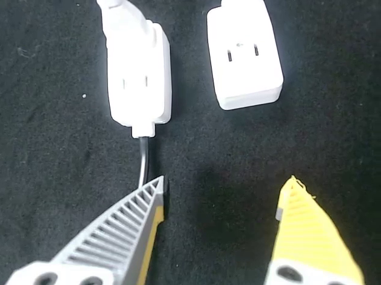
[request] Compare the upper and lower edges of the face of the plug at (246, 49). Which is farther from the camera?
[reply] upper
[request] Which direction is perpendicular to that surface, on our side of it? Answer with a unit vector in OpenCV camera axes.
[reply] [-0.17, -0.21, -0.96]
